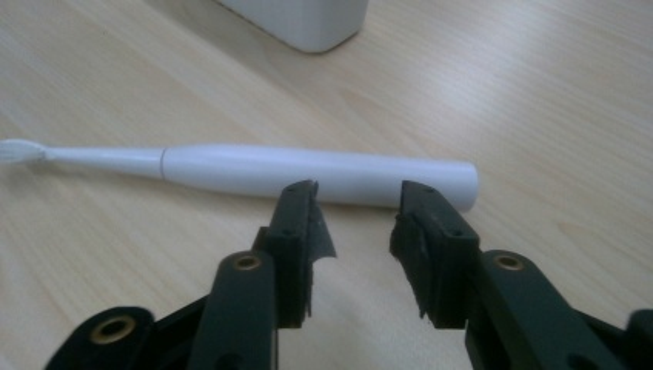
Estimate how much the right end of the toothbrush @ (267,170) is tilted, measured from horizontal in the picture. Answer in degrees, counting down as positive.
4
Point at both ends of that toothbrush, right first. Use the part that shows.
(477,183) and (0,153)
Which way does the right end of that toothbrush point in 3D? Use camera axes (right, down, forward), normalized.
[1.00, 0.06, 0.02]
